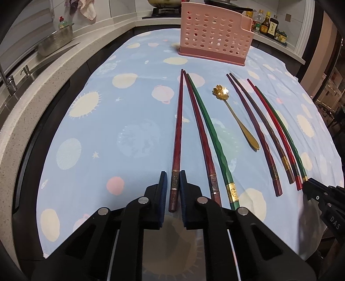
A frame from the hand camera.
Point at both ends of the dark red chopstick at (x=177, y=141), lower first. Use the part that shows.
(x=172, y=212) and (x=182, y=69)

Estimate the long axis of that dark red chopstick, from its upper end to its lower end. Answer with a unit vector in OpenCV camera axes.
x=-0.08, y=0.84, z=-0.53

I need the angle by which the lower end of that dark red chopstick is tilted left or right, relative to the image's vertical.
left by 4°

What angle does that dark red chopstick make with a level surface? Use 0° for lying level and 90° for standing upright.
0°

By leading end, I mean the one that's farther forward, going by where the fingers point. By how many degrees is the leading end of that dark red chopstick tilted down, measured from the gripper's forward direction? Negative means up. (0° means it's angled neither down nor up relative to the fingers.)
-43

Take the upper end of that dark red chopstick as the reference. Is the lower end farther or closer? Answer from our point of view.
closer

